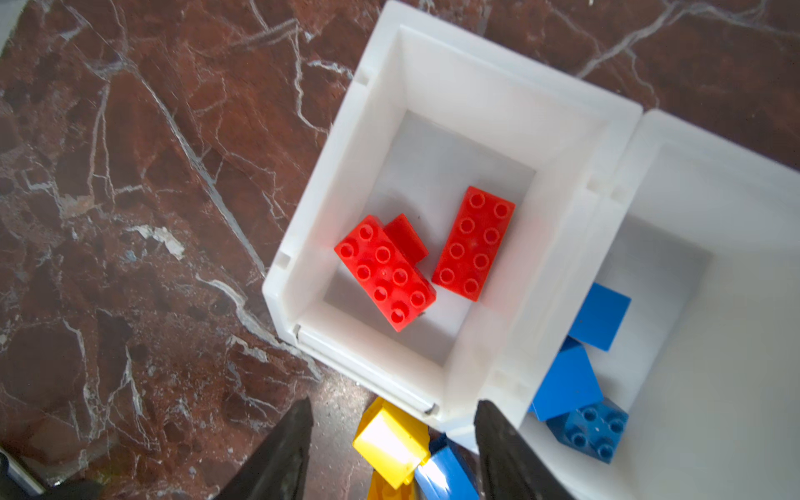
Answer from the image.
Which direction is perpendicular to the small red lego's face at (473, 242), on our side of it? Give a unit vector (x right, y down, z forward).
x=-0.10, y=0.04, z=-0.99
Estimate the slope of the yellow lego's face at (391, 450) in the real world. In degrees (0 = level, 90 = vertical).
1°
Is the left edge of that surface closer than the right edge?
Nope
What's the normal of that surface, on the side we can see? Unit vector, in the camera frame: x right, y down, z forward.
x=-0.09, y=0.02, z=-1.00
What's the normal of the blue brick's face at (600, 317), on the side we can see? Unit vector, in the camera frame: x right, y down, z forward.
x=-0.07, y=0.01, z=-1.00
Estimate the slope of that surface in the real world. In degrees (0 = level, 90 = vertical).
1°
